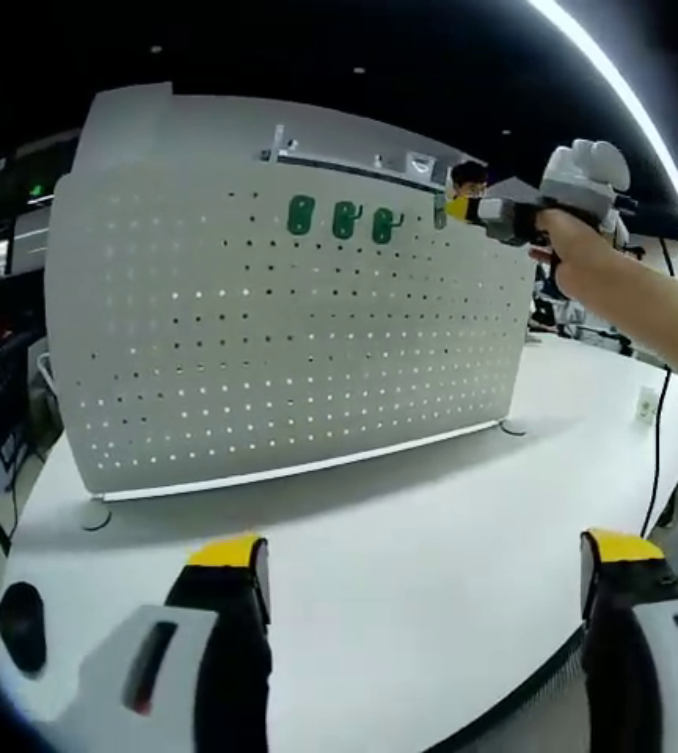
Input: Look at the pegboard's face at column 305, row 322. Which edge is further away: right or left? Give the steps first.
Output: Normal (right, down, forward): x=0.38, y=0.31, z=-0.87
Result: Right.
